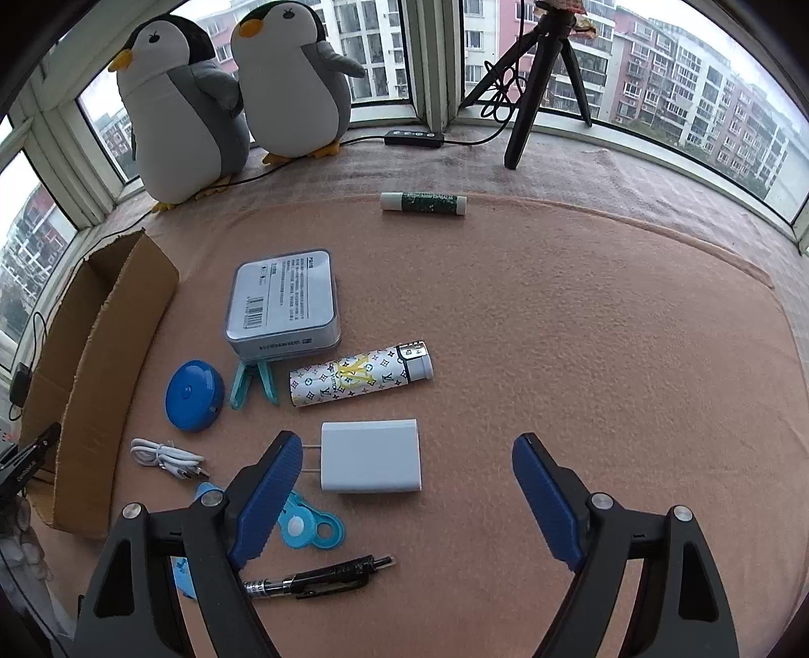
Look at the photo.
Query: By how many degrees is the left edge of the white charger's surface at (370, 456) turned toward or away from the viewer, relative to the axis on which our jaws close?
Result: away from the viewer by 3 degrees
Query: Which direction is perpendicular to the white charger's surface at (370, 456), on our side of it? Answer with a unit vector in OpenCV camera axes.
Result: x=-0.06, y=-0.50, z=-0.86
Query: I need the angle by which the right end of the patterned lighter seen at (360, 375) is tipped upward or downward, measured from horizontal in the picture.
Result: upward by 14 degrees
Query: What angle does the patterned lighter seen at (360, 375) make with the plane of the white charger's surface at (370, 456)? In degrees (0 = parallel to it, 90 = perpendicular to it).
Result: 2 degrees
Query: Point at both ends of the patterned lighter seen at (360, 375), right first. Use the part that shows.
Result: (430, 358) and (290, 393)
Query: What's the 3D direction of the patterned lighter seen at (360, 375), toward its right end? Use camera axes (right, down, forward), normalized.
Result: x=0.97, y=-0.24, z=0.04
